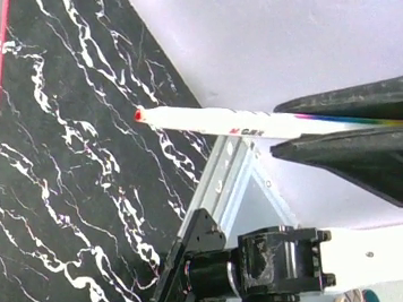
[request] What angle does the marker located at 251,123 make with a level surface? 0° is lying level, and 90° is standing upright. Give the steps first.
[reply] Ends: right 401,127; left 134,118
Axis, left to right (right, down, forward): (0.82, 0.08, 0.57)
Up: (0.85, -0.27, -0.45)
Result: 25 deg
